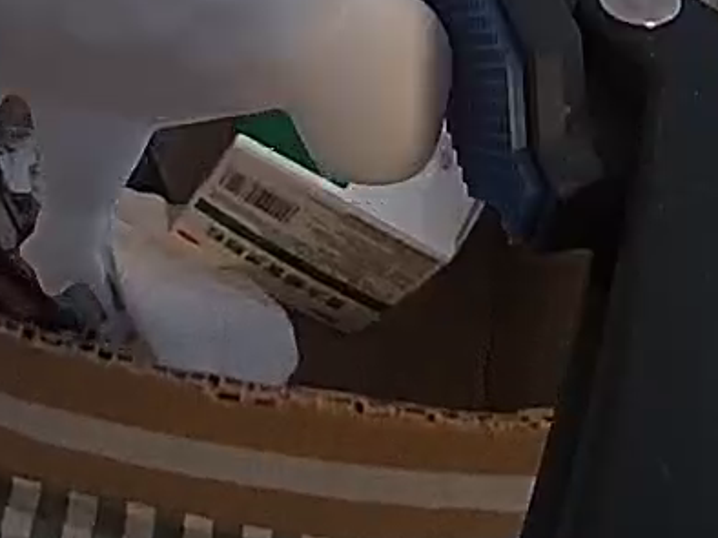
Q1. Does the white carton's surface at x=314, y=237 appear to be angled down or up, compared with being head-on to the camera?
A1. down

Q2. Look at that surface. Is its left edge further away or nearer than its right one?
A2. further away

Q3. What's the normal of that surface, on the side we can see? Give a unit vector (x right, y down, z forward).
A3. (-0.38, 0.78, -0.49)

